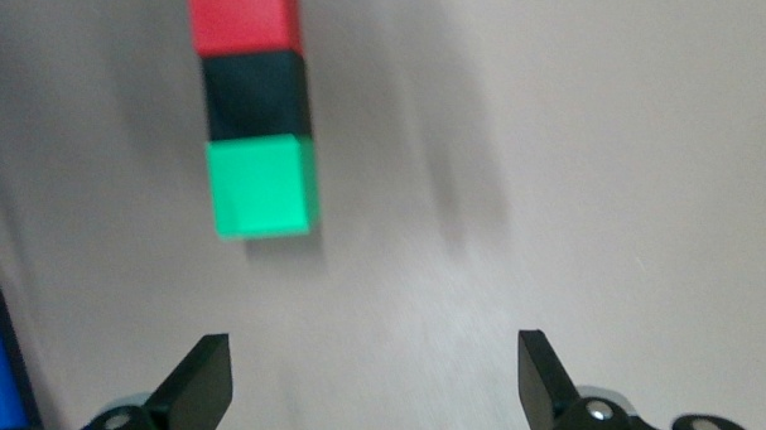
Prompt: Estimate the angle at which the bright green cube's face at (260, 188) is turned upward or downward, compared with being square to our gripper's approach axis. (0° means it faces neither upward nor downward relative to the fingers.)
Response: 10 degrees up

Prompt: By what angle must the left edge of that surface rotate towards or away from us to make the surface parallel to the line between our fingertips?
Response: turn it 2 degrees away from us

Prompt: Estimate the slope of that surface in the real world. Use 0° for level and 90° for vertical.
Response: 6 degrees

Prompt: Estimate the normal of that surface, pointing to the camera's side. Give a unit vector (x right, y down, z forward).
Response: x=-0.01, y=0.04, z=-1.00

